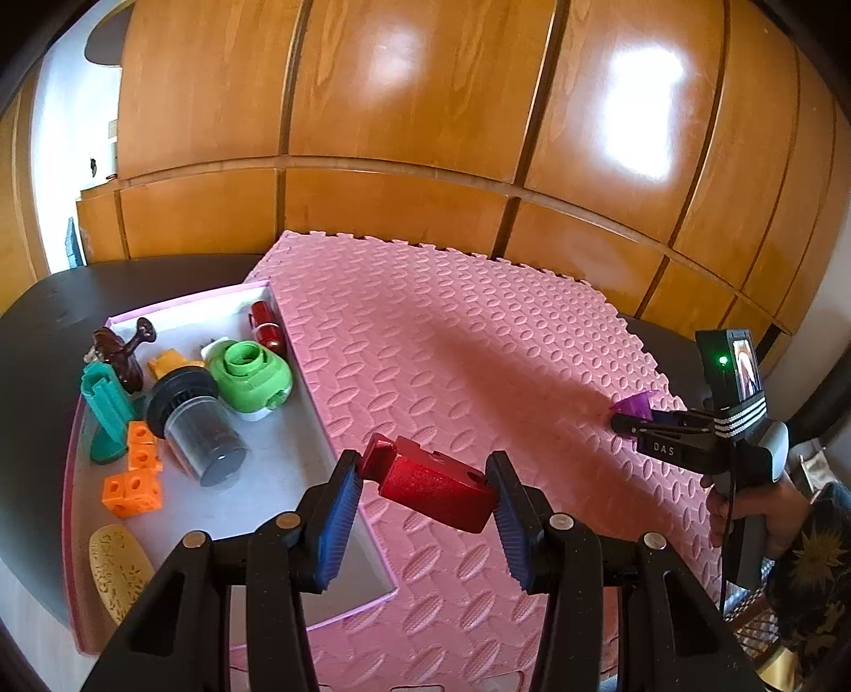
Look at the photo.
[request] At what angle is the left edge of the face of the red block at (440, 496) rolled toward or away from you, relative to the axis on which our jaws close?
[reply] Away by 6°.
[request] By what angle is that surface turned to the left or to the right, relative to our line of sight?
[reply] Left by 3°.
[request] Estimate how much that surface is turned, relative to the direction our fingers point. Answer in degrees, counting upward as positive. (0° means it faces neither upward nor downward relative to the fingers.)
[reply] 10
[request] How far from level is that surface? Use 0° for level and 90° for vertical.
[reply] 56°.
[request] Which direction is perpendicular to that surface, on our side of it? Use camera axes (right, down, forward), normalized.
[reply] [-0.09, 0.02, -1.00]
